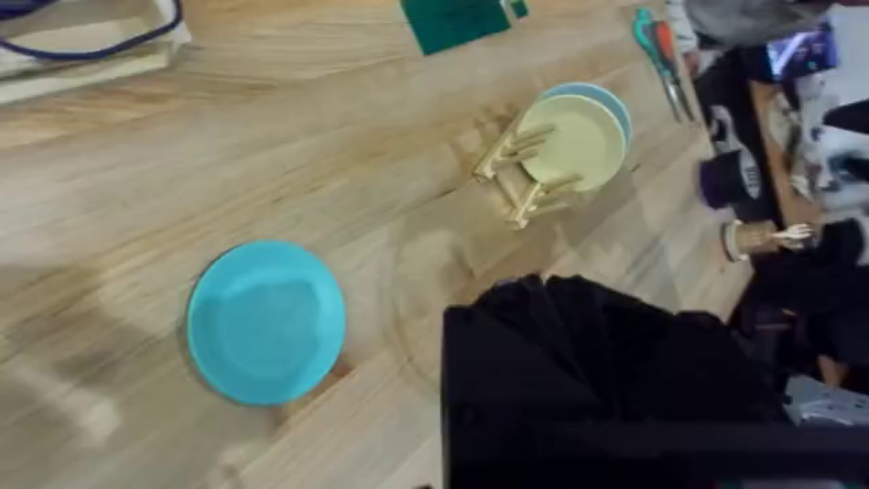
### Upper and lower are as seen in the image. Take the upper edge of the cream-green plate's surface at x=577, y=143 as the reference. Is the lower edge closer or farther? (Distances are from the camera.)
farther

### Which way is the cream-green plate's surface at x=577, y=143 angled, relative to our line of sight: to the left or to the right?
left

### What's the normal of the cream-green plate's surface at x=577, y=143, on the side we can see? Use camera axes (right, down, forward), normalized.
[-0.43, 0.60, -0.67]

